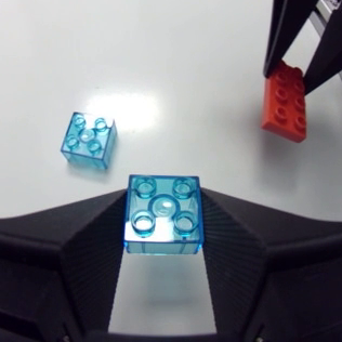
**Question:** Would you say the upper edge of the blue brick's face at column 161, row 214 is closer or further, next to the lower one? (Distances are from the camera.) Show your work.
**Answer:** Normal (right, down, forward): (0.06, -0.35, -0.93)
Result: Further

